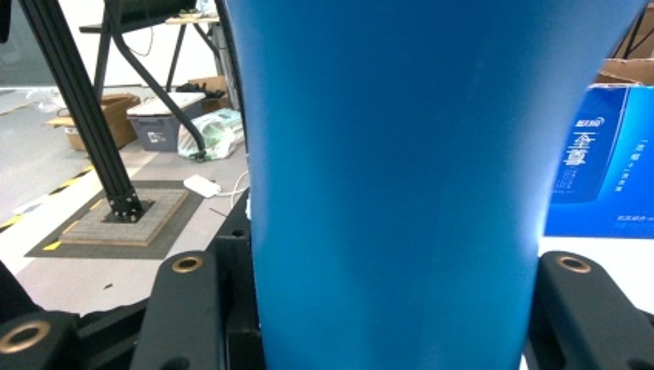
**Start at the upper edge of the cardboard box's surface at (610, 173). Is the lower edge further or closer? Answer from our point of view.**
further

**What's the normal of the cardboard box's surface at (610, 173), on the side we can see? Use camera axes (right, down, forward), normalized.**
[-0.10, 0.54, -0.84]

